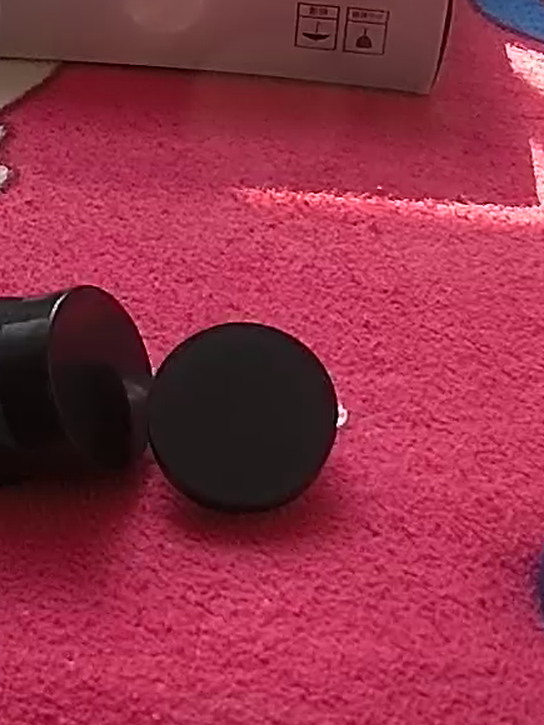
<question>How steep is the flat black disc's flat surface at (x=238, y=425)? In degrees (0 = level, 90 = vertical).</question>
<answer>29 degrees</answer>
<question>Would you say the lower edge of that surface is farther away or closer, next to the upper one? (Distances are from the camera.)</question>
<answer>closer</answer>
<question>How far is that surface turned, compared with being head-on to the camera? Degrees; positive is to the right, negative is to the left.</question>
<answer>7</answer>
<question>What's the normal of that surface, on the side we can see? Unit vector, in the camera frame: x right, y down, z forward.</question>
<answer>(0.16, -0.26, -0.95)</answer>
